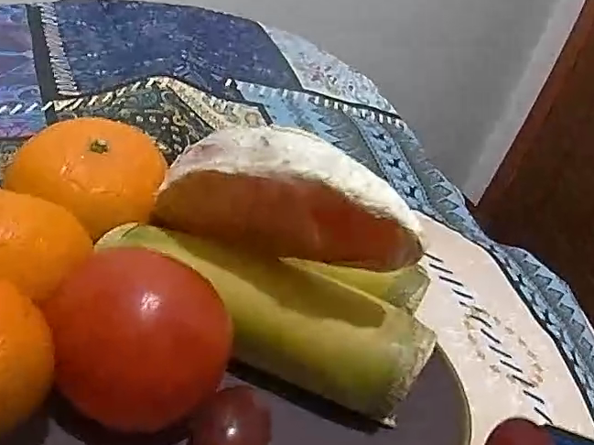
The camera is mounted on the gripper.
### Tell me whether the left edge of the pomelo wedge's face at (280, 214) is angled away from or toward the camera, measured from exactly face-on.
Away

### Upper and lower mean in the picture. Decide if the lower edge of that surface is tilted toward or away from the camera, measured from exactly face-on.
Away

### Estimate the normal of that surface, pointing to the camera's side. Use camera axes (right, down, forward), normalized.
(-0.49, 0.62, -0.61)

